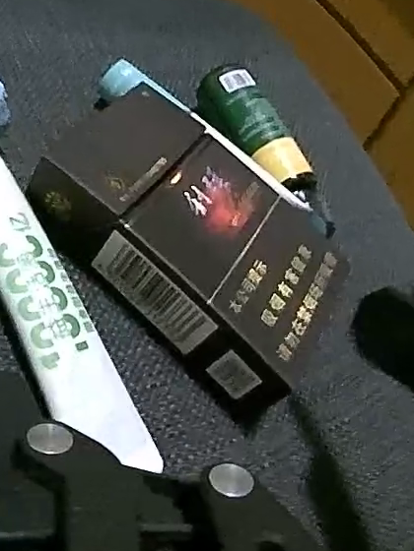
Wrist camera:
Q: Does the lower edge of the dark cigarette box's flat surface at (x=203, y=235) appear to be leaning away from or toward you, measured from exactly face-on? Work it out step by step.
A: Normal (right, down, forward): (0.51, -0.51, -0.69)
Result: toward
